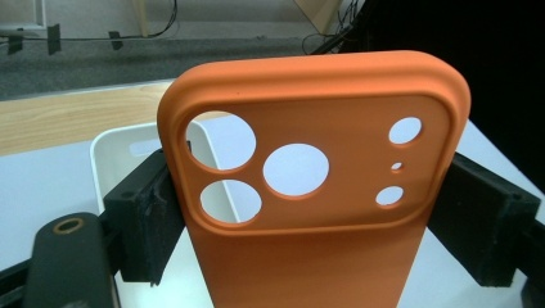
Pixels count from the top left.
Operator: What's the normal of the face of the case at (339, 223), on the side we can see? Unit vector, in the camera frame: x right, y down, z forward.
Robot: x=0.01, y=0.48, z=-0.88
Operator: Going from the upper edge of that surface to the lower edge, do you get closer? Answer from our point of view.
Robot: No.
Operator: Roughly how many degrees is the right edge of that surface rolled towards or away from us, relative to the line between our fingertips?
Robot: Away by 1 degree.
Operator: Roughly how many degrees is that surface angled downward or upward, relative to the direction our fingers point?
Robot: Down by 11 degrees.
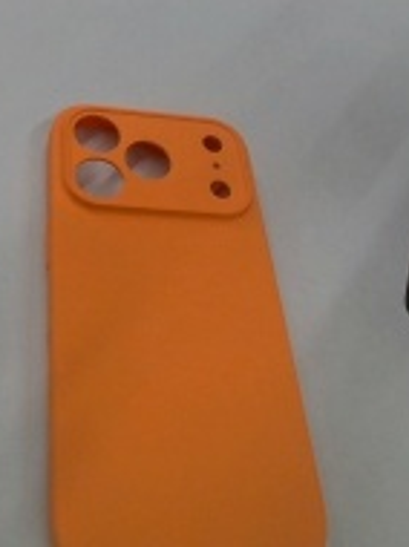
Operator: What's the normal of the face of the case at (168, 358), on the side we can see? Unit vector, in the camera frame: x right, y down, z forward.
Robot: x=0.34, y=-0.44, z=-0.83
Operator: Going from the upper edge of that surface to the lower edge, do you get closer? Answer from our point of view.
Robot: Yes.
